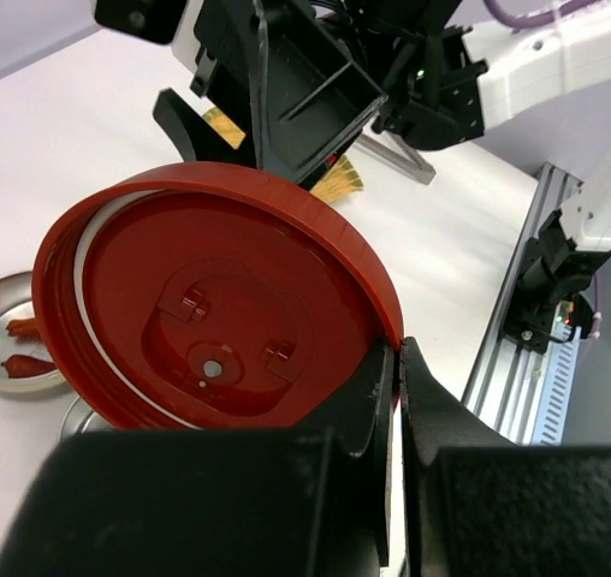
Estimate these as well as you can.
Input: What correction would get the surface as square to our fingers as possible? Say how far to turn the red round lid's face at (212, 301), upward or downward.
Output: turn it 17 degrees down
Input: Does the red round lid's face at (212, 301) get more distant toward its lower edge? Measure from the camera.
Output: yes
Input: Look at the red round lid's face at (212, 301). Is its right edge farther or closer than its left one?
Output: closer
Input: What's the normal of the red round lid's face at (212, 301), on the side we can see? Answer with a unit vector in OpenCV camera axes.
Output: [-0.23, 0.54, -0.81]
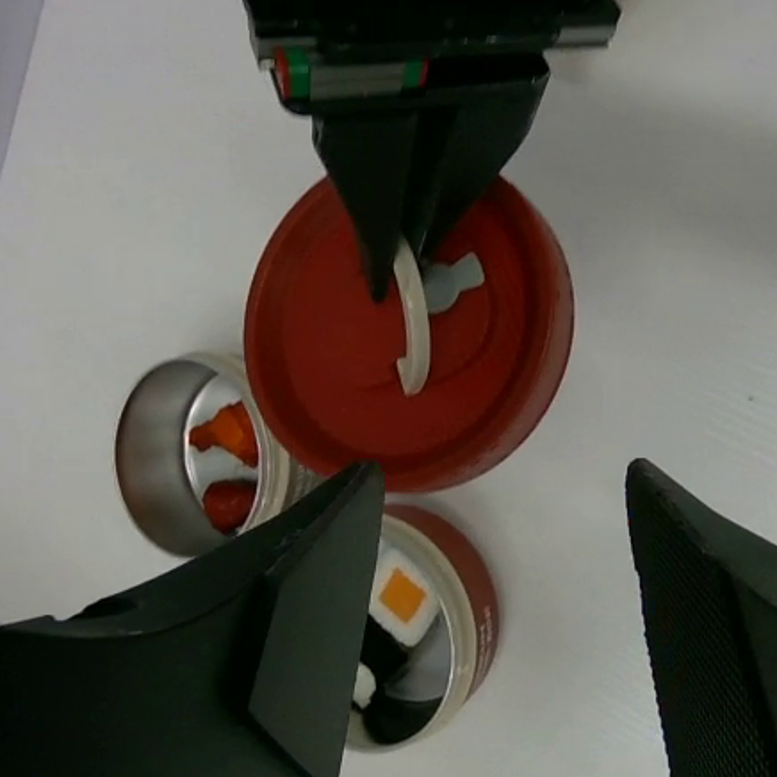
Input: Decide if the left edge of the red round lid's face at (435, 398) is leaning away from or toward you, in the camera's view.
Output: away
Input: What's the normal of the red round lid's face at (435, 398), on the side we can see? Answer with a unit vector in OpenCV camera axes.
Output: [-0.43, -0.09, -0.90]
